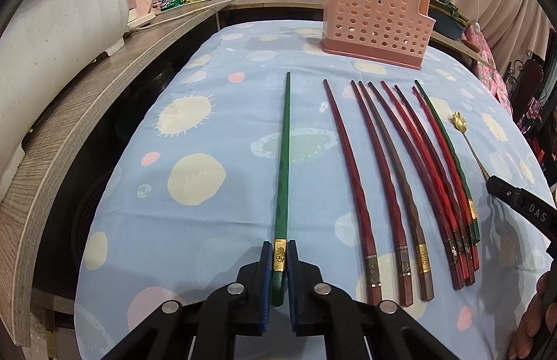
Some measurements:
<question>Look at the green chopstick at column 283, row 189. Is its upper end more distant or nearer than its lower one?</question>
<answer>More distant</answer>
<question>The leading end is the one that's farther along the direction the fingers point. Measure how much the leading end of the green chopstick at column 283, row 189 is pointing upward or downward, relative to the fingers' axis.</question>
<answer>43 degrees upward</answer>
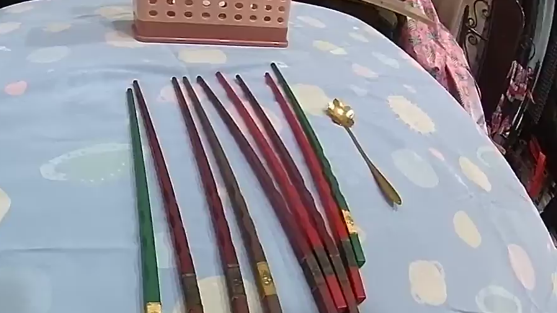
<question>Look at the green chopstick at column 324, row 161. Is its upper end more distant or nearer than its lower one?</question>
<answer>More distant</answer>
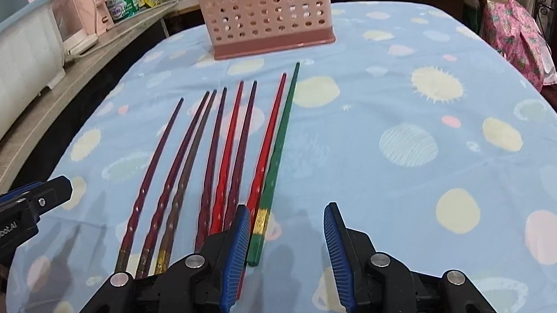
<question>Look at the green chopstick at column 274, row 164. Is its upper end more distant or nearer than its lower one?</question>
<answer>More distant</answer>
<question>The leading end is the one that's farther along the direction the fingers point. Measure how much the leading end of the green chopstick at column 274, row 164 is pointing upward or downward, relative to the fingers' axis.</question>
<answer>32 degrees upward</answer>
